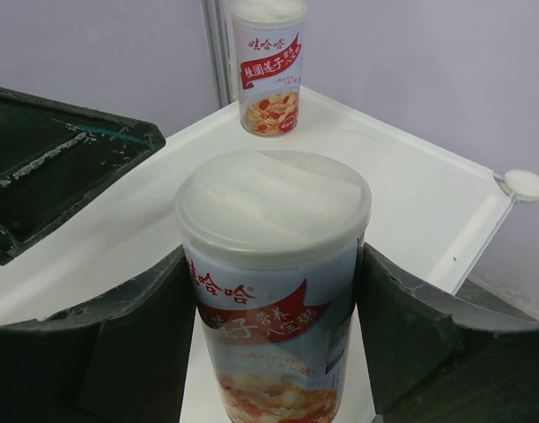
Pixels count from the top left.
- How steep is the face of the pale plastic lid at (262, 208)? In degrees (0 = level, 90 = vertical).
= 9 deg
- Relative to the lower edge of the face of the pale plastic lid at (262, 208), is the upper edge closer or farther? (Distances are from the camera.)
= Farther
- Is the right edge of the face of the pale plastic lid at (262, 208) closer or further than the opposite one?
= Closer
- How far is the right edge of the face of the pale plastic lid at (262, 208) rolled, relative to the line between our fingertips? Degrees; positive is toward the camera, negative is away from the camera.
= 5
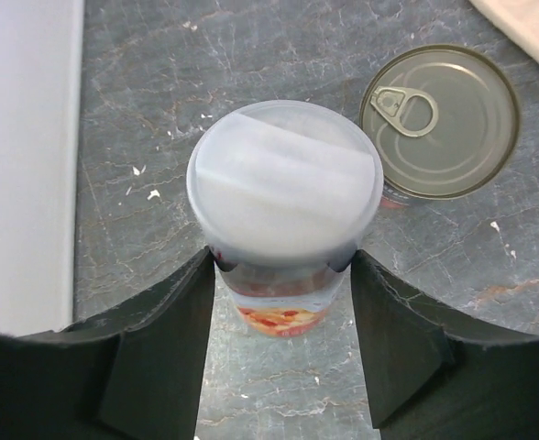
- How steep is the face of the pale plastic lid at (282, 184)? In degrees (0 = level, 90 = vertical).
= 13 deg
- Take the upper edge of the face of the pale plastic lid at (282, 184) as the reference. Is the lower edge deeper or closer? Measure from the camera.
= Closer
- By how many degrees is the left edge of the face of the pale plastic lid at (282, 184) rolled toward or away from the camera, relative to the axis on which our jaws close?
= 1 deg toward the camera
